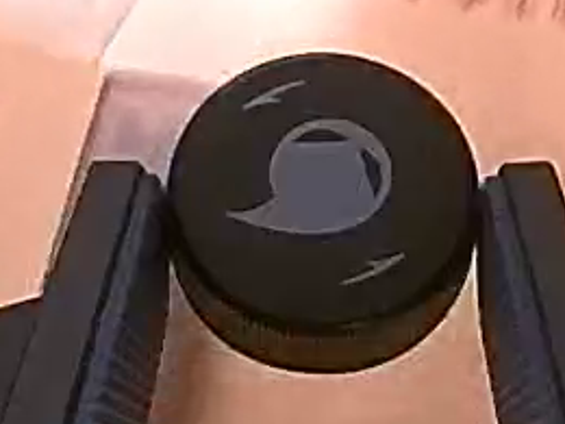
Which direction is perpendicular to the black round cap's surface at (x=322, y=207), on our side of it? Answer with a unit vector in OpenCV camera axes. x=-0.09, y=-0.36, z=-0.93
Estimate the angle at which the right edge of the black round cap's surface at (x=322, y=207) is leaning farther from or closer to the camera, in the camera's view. Closer to the camera by 4 degrees
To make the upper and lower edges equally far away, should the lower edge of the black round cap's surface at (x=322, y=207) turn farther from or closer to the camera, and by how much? Turn it farther from the camera by 21 degrees
